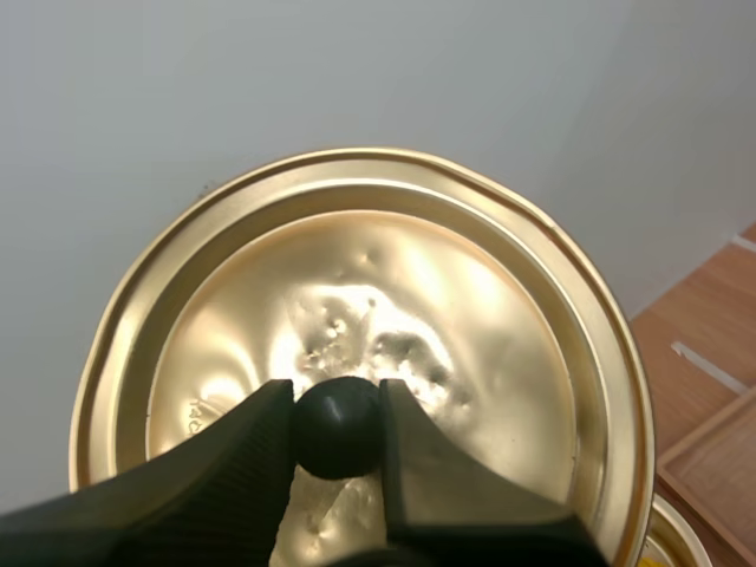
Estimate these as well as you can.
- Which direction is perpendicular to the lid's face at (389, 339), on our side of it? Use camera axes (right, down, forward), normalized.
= [-0.08, -0.18, -0.98]
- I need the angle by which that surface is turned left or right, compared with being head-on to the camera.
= 3° left
